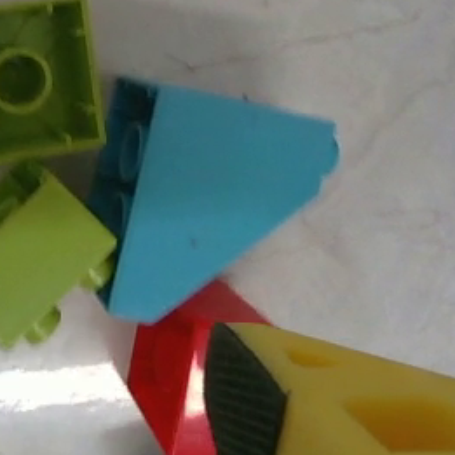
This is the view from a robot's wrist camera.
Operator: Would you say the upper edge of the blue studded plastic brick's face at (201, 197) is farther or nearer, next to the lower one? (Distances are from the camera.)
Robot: Nearer.
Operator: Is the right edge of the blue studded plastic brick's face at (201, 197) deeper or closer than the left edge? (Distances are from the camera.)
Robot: Deeper.
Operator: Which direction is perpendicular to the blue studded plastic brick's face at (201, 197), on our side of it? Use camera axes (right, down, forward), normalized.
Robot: [0.41, 0.28, -0.87]
